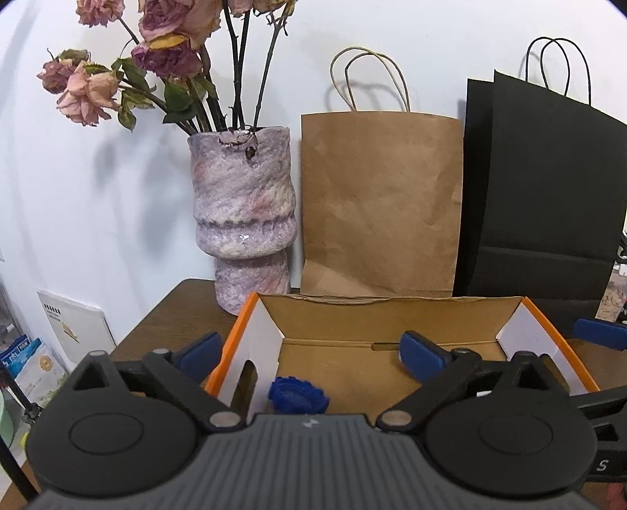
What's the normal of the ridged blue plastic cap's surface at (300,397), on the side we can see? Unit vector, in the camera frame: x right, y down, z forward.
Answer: x=-0.04, y=-0.90, z=-0.44
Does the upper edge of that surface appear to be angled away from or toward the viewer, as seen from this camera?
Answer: away from the viewer
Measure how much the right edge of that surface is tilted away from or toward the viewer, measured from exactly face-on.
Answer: toward the viewer by 5°
